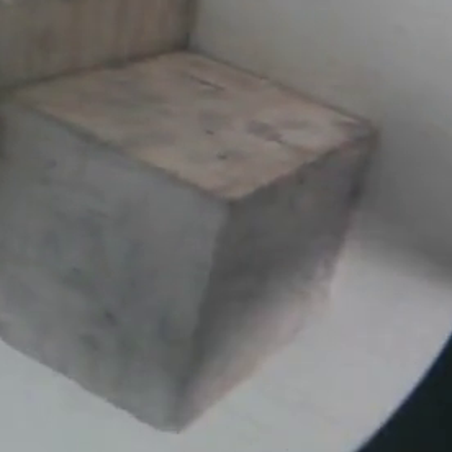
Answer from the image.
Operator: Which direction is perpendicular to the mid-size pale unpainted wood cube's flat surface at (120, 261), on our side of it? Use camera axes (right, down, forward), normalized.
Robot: x=-0.57, y=0.35, z=-0.75
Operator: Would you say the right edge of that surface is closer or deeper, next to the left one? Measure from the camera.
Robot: Closer
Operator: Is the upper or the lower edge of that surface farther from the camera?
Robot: Lower
